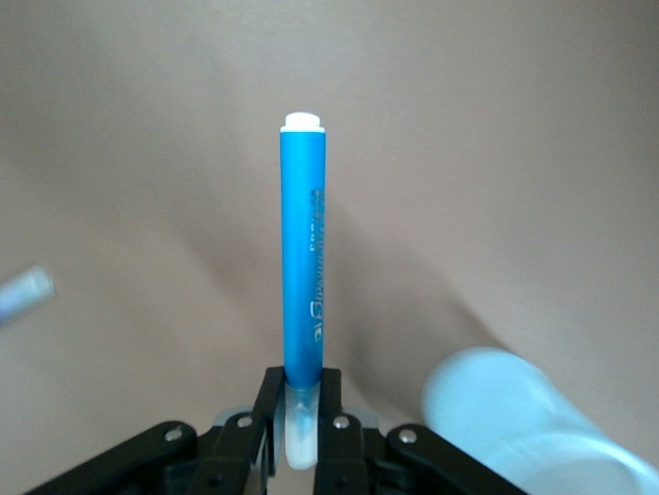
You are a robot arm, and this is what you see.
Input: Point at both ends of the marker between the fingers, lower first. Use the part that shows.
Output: (303,468) and (303,112)
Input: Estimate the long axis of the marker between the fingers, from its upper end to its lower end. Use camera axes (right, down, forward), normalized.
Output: (-0.02, 0.95, 0.30)
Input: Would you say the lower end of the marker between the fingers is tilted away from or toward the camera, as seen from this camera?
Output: away
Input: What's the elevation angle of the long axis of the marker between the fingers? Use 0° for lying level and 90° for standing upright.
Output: 7 degrees
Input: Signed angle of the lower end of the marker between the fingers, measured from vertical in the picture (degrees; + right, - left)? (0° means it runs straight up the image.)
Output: 0
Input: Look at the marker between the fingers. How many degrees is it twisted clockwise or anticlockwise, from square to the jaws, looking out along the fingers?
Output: clockwise by 2 degrees
